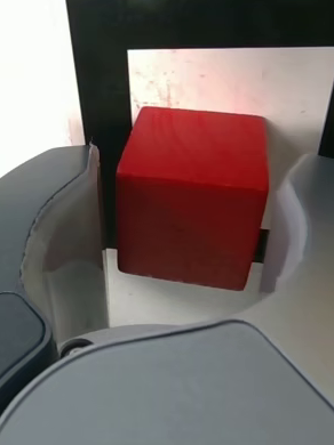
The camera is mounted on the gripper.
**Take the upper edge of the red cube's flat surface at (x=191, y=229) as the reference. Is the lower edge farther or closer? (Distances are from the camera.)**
farther

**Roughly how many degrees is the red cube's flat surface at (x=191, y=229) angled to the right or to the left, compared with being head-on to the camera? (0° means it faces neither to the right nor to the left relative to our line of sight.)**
left by 8 deg

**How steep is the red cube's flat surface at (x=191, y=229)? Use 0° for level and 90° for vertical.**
7 deg

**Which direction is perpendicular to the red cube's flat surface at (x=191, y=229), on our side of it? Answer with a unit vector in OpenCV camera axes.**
[-0.16, 0.56, -0.81]

